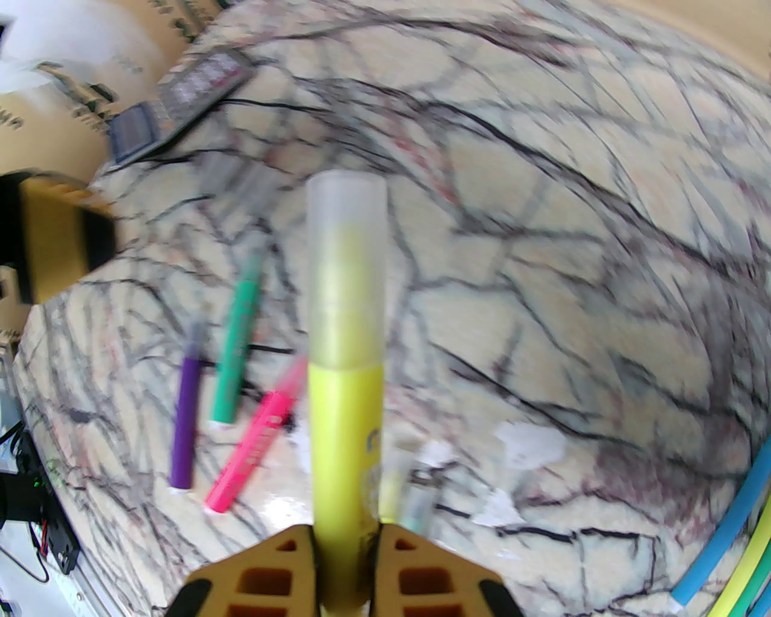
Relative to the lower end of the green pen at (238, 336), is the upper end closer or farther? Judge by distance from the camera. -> Farther
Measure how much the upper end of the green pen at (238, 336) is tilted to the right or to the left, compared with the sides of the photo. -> 12 deg right
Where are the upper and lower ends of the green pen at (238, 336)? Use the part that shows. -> (258, 246) and (221, 427)
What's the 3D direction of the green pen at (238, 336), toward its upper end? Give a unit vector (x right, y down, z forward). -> [0.12, -0.95, 0.30]
